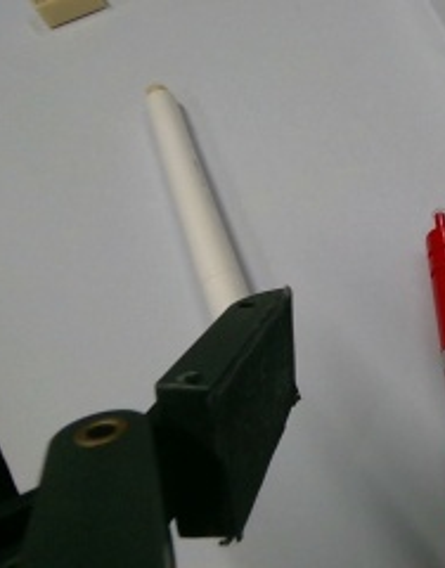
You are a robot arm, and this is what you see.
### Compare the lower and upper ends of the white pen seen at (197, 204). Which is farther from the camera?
Upper.

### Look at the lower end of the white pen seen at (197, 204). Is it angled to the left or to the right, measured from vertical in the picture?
Right.

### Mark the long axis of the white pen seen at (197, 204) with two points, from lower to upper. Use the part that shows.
(235, 311) and (154, 85)

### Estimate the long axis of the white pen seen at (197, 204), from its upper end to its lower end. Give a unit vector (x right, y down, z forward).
x=0.25, y=0.74, z=-0.63

